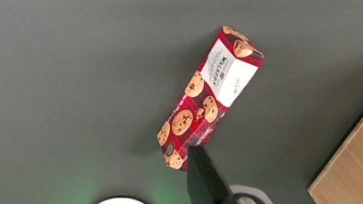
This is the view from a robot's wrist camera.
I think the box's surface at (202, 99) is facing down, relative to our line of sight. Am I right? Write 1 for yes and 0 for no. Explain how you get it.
Normal (right, down, forward): [-0.83, -0.23, -0.51]
Result: 0
